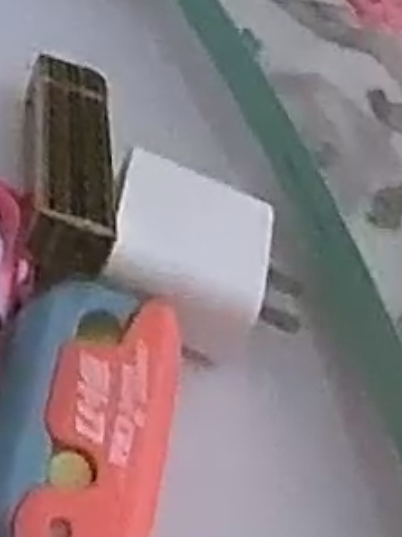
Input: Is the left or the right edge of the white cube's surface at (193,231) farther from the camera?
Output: the right edge
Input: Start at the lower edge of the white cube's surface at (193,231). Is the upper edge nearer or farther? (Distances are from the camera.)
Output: farther
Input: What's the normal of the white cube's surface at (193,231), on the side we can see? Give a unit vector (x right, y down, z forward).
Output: x=0.40, y=-0.59, z=-0.70
